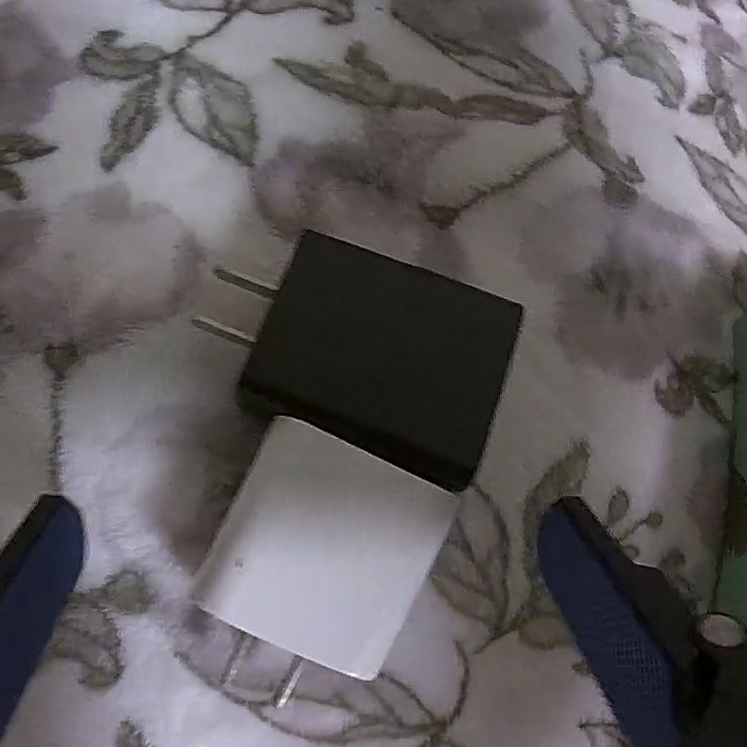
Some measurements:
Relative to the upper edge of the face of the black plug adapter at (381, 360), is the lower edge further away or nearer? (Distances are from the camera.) Nearer
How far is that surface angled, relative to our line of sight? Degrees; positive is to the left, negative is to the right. -9
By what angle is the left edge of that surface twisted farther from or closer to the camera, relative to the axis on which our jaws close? Closer to the camera by 2°
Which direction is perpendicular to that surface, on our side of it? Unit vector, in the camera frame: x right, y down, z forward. (0.15, -0.22, -0.97)
